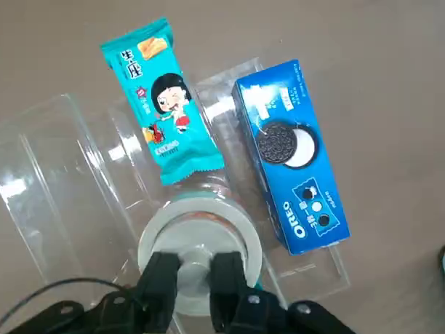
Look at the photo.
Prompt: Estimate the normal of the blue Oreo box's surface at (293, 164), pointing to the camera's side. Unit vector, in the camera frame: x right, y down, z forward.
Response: (0.01, 0.05, -1.00)

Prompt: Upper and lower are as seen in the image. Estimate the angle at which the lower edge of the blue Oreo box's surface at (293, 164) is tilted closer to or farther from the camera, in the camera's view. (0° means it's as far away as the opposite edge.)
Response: 3° farther from the camera

